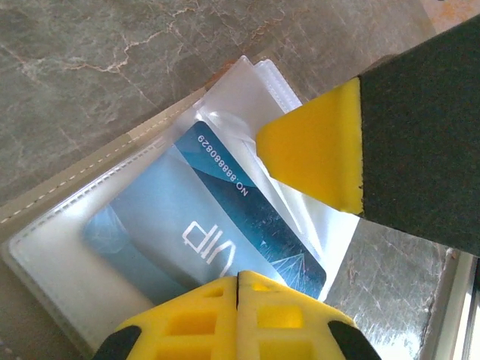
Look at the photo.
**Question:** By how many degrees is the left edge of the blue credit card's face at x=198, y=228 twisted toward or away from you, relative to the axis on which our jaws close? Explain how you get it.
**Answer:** Normal (right, down, forward): x=0.55, y=-0.18, z=-0.81
Line between the fingertips: x=1.00, y=-0.02, z=-0.02
Result: 35° toward me

